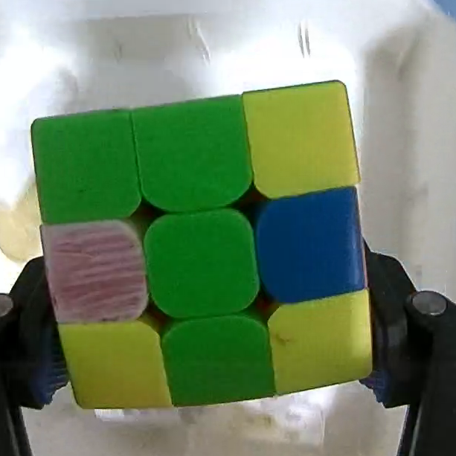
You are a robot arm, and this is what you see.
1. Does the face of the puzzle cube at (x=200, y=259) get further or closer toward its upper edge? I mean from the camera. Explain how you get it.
Normal (right, down, forward): (0.02, 0.15, -0.99)
Result: closer
